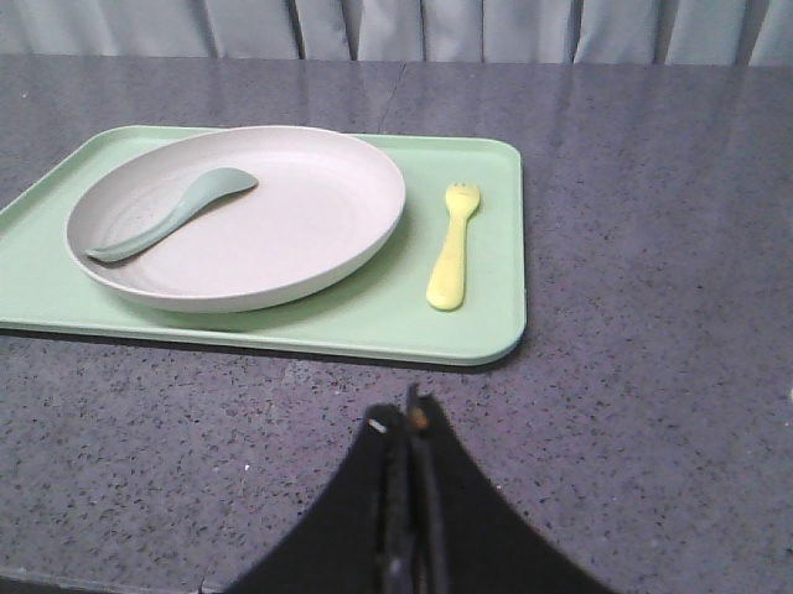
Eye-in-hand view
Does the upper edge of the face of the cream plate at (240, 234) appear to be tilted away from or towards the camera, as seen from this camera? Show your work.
Normal (right, down, forward): [0.01, -0.75, -0.66]
Result: away from the camera
